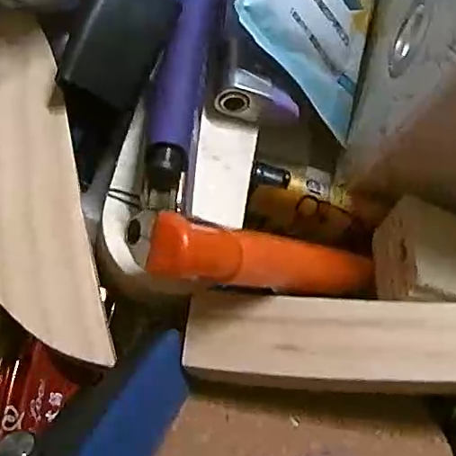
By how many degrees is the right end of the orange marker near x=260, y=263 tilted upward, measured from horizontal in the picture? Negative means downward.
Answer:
-8
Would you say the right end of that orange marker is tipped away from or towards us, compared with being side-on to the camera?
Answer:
away
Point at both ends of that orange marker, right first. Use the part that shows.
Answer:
x=373, y=277 and x=147, y=246
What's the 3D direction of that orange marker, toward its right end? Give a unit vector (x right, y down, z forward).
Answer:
(0.72, 0.14, 0.68)
